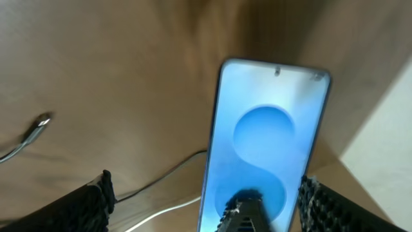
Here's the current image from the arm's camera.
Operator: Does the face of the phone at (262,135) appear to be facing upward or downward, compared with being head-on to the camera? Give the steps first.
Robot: Normal (right, down, forward): x=0.02, y=0.32, z=-0.95
Result: Down.
